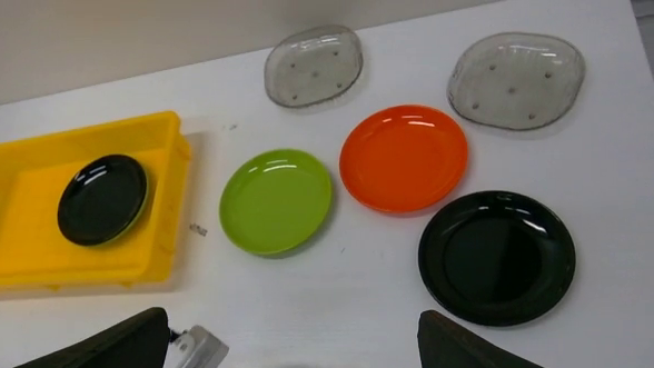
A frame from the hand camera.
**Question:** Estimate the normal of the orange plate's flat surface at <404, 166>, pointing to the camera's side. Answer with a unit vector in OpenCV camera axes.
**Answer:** x=-0.26, y=-0.51, z=-0.82

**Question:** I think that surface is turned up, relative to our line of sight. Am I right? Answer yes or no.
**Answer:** yes

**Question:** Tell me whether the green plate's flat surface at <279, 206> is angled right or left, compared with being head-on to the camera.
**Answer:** left

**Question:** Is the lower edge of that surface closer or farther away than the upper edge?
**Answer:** closer

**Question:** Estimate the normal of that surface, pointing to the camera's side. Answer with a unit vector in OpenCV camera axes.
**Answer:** x=-0.25, y=-0.51, z=-0.82

